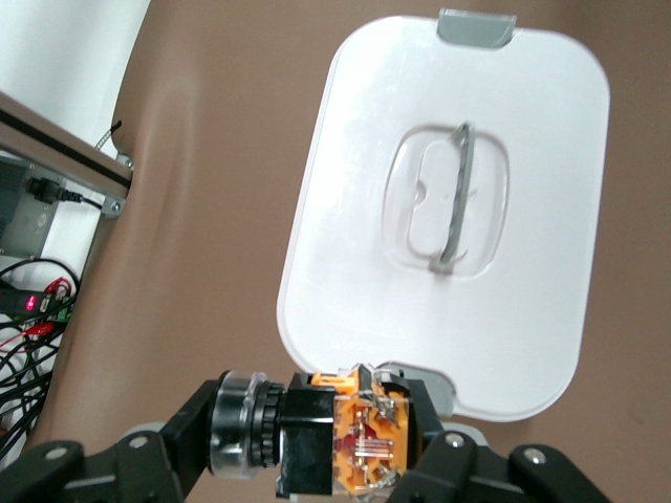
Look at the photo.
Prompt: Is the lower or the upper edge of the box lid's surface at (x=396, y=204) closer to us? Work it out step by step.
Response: Normal (right, down, forward): x=-0.09, y=-0.16, z=-0.98
Result: the lower edge

